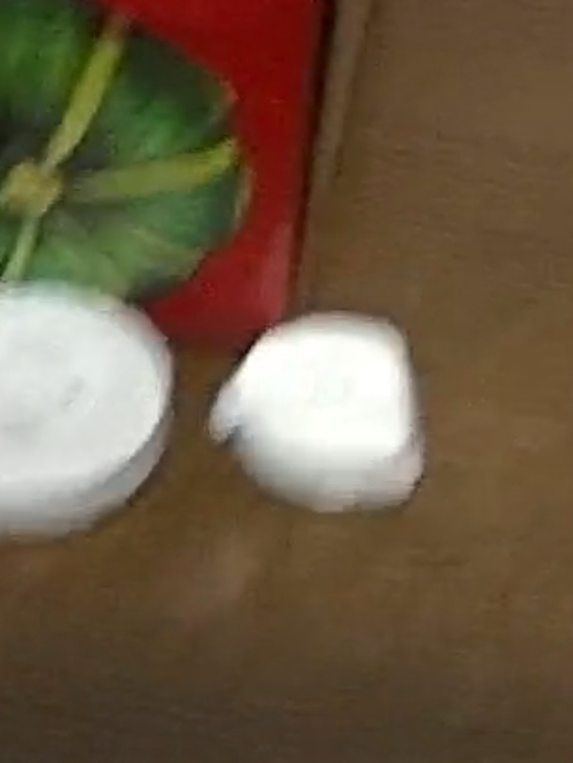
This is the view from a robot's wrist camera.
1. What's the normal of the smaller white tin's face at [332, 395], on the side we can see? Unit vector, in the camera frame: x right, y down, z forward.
[0.06, -0.67, -0.74]
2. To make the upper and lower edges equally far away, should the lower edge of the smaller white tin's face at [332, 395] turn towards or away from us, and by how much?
turn it 42° away from us
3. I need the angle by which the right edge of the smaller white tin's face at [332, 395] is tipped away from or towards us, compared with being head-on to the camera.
6° away from us
